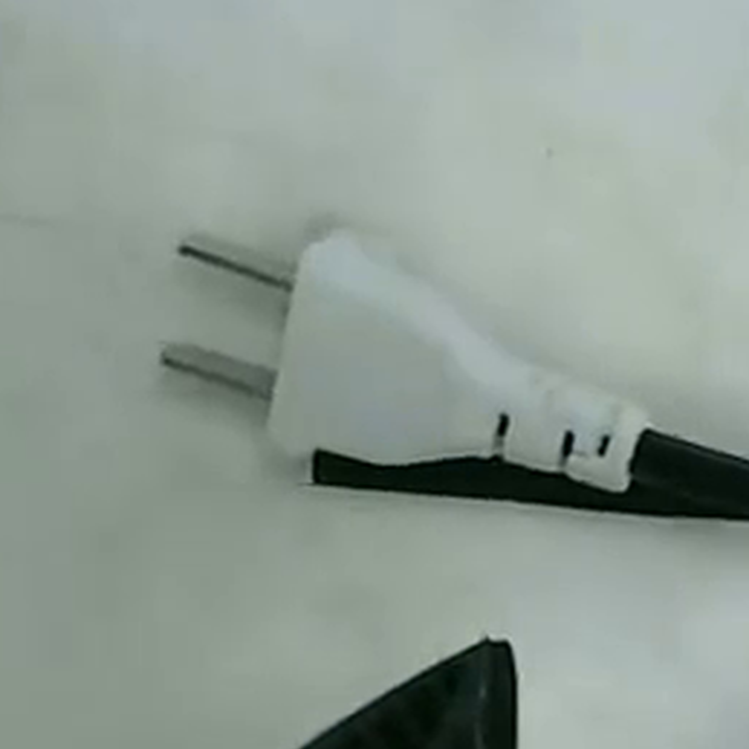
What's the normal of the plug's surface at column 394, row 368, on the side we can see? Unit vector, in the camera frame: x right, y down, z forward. [-0.23, 0.26, -0.94]
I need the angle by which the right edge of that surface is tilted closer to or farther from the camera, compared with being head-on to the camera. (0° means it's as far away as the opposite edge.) closer to the camera by 13°
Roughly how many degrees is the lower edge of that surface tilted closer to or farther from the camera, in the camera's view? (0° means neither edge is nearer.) farther from the camera by 15°
